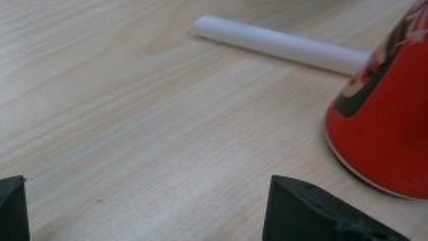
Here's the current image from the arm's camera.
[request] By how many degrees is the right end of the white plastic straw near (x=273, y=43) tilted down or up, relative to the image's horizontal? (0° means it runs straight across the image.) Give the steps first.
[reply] Ends: right (x=364, y=66); left (x=193, y=22)
Result: 15° down
